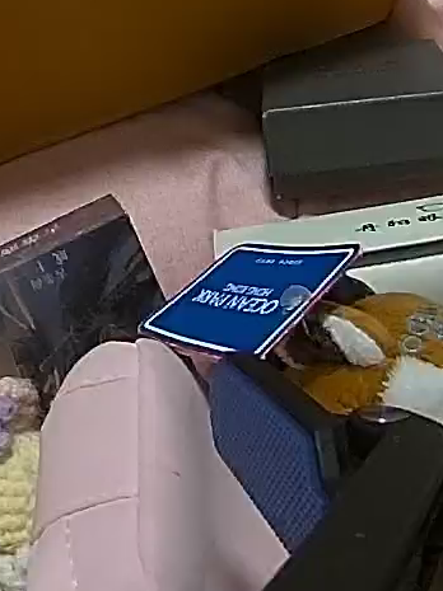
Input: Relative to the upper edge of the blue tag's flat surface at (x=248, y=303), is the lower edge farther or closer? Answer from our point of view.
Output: Closer.
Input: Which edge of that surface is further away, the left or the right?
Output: Left.
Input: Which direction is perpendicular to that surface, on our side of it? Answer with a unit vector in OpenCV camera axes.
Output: [-0.42, -0.84, -0.35]
